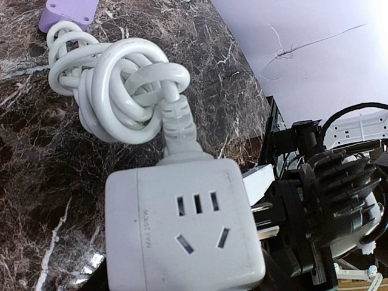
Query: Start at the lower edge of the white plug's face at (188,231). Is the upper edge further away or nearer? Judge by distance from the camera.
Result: Further away
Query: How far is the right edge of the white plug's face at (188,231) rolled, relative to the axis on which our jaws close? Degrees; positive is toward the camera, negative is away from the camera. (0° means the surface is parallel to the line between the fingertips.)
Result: -3
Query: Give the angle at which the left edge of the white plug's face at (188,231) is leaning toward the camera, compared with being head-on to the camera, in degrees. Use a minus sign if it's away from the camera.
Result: 1
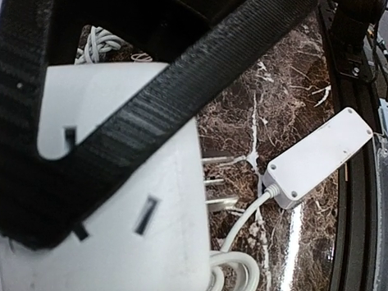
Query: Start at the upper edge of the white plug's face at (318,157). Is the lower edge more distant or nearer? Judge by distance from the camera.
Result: Nearer
